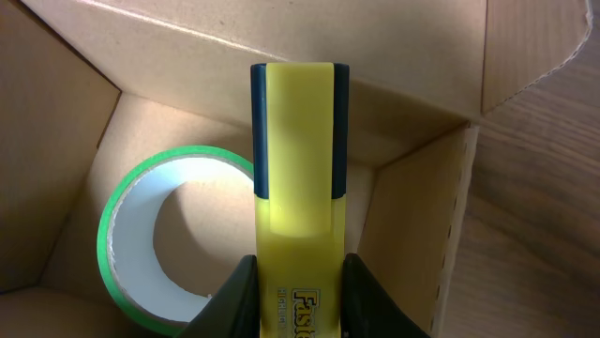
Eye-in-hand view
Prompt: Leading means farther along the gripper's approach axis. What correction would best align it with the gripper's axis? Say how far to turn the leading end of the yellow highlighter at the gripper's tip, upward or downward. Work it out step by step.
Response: Ends: upper (298, 63); lower (302, 337)
Axis, lower to upper (right, down, forward): (-0.01, -0.99, -0.15)
Fingers: (0.00, -0.42, 0.91)
Result: turn it 74° downward

